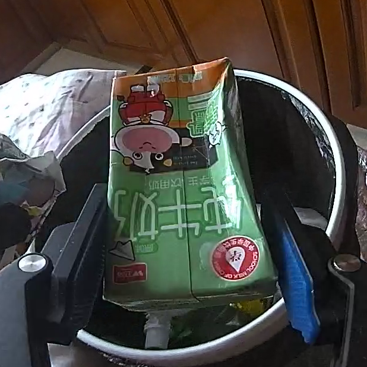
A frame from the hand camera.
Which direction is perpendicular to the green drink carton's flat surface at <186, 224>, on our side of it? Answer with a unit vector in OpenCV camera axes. (-0.19, -0.46, -0.87)
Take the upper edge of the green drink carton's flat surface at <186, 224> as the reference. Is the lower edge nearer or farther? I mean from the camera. Nearer.
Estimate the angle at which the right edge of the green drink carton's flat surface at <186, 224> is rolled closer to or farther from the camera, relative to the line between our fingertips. Closer by 11 degrees.
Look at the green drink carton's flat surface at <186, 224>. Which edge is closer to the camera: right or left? Right.
